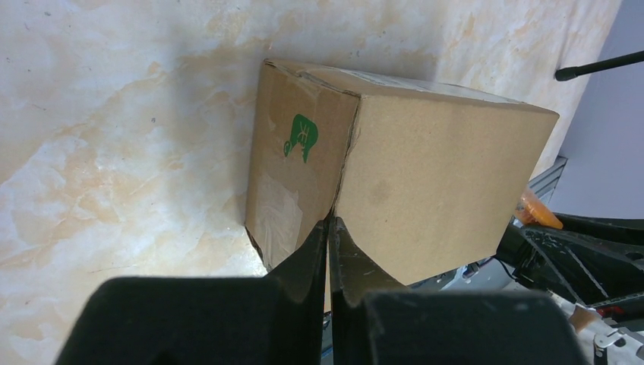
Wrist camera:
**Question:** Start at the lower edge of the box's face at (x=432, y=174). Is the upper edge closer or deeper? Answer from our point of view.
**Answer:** closer

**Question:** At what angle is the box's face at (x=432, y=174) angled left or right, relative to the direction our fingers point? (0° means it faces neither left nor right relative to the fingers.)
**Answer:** right by 34°

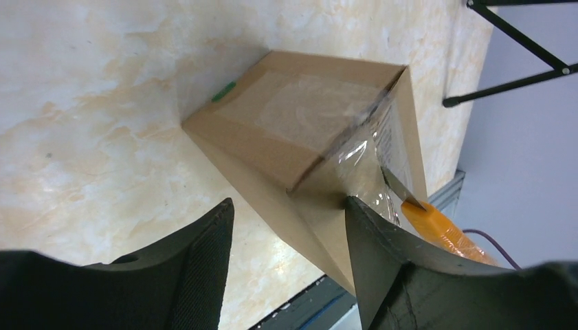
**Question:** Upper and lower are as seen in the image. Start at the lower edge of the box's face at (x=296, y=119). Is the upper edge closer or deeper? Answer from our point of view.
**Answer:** deeper

